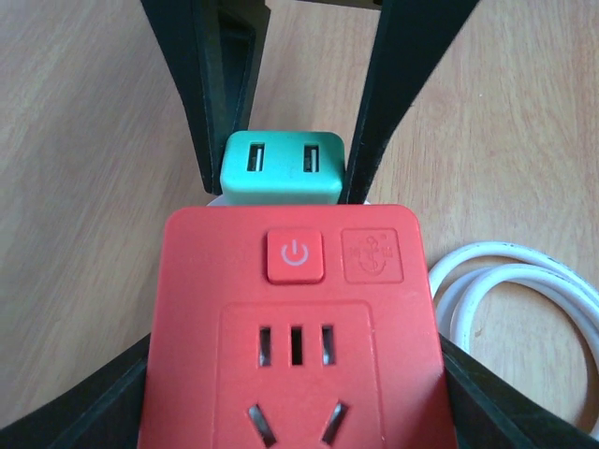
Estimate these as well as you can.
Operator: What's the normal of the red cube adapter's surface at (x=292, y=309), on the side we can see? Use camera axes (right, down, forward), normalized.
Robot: x=0.04, y=-0.39, z=-0.92
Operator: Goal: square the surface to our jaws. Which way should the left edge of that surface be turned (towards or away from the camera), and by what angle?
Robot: turn it away from the camera by 2°
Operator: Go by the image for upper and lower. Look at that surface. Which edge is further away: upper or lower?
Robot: upper
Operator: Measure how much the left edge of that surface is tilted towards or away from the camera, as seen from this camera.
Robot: towards by 1°
